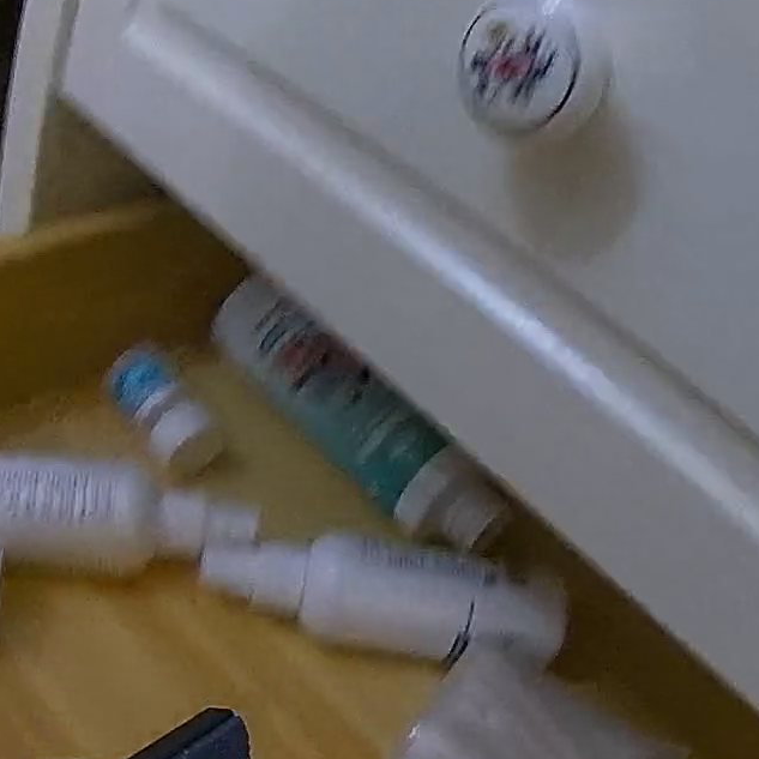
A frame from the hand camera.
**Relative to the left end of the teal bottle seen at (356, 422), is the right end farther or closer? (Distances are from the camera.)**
Closer

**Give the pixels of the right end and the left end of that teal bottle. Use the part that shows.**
(489, 542) and (225, 301)

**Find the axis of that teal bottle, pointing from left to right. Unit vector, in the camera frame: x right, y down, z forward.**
(0.69, 0.60, -0.41)

